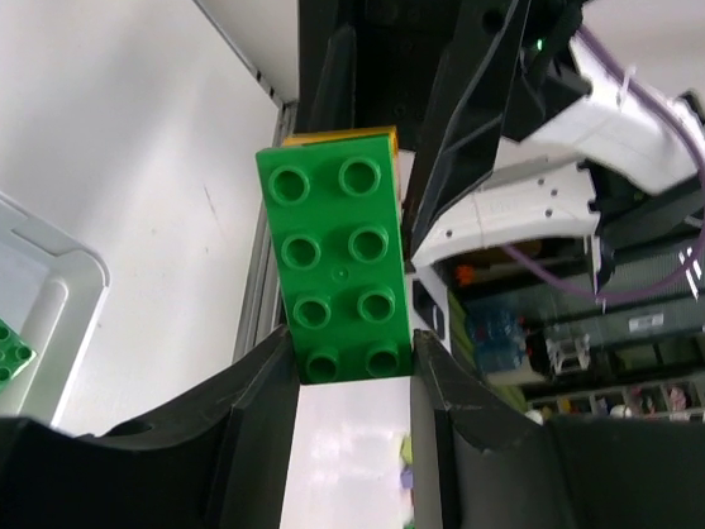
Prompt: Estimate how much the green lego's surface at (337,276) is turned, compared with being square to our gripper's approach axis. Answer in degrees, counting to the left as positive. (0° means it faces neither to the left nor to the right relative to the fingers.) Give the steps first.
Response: Normal (right, down, forward): (-0.01, 0.30, -0.95)
Fingers: (0.03, -0.75, 0.66)
Result: -2

